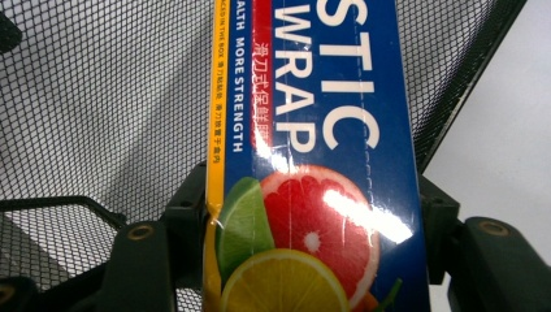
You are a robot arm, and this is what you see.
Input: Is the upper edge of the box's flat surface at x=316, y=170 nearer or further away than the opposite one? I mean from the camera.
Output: further away
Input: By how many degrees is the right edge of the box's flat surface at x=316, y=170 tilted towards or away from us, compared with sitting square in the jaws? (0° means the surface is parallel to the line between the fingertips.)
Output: 2 degrees towards
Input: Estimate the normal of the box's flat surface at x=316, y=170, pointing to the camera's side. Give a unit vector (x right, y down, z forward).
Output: x=-0.02, y=-0.21, z=-0.98
